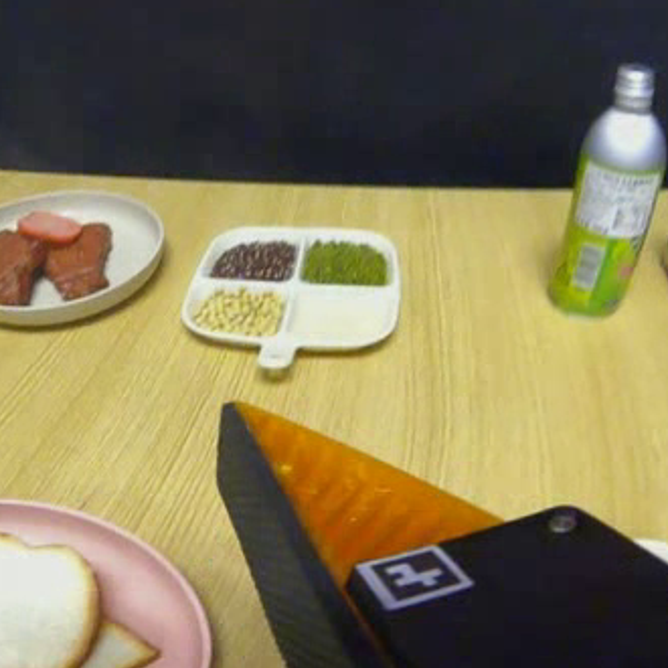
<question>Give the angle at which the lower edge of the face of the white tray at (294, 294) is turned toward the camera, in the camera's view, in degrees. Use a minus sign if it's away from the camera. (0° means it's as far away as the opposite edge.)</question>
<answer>53</answer>
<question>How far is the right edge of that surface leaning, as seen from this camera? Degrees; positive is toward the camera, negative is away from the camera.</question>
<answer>-2</answer>
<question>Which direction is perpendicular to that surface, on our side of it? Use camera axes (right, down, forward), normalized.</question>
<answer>[0.07, -0.76, -0.65]</answer>
